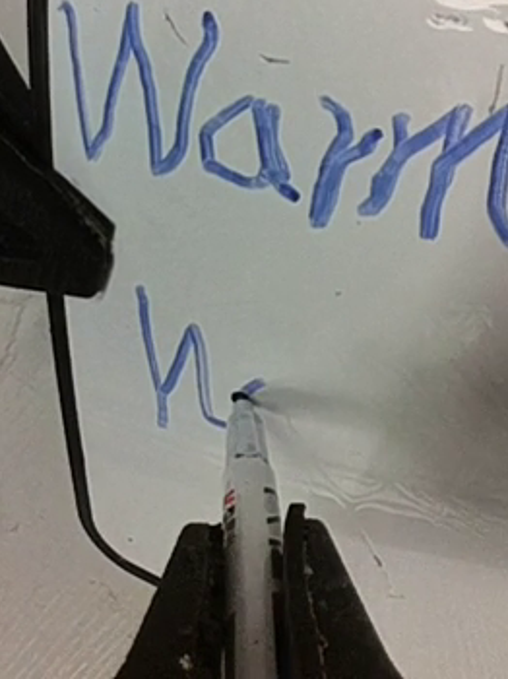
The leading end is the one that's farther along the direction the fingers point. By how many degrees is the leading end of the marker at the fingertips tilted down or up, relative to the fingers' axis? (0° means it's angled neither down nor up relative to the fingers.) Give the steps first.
Ends: upper (247,387); lower (254,678)
Axis, lower to upper (right, down, forward): (-0.02, -0.32, 0.95)
Fingers: (-0.01, -0.60, 0.80)
Result: down by 18°

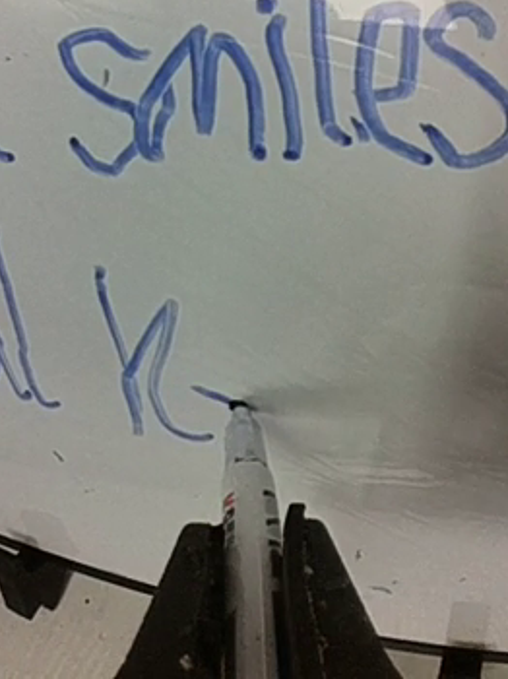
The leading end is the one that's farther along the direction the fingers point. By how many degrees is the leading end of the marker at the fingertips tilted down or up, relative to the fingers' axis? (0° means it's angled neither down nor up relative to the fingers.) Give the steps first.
Ends: upper (241,400); lower (258,678)
Axis, lower to upper (right, down, forward): (-0.03, -0.21, 0.98)
Fingers: (-0.01, -0.60, 0.80)
Result: down by 24°

